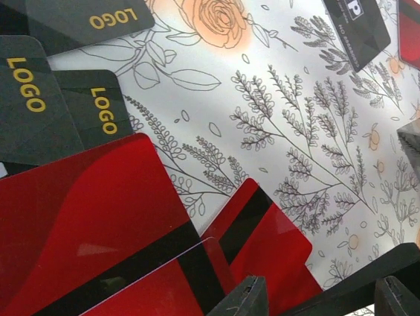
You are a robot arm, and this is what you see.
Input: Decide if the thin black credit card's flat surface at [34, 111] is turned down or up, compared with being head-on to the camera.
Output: Up
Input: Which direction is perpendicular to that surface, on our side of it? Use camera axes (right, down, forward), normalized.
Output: x=0.44, y=-0.12, z=-0.89
